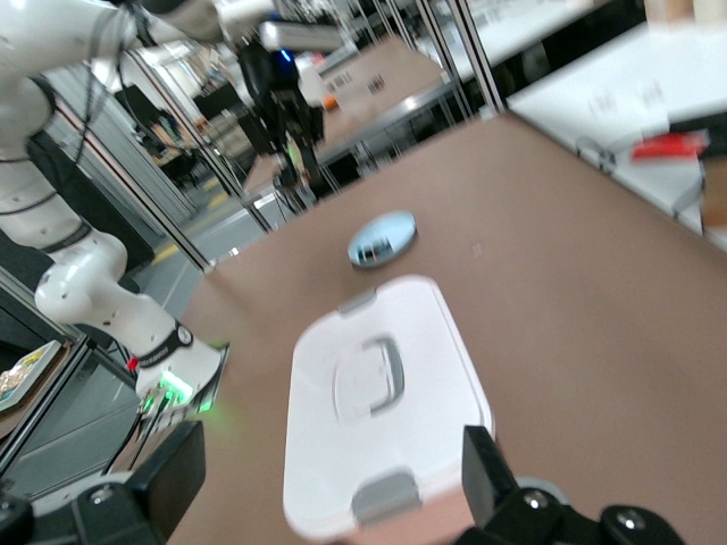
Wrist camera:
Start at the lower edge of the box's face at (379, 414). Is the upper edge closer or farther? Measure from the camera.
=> Farther.
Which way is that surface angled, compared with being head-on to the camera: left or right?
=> Left.
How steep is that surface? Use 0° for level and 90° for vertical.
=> 1 deg.
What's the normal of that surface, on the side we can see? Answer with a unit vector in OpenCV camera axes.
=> x=-0.48, y=-0.72, z=-0.50
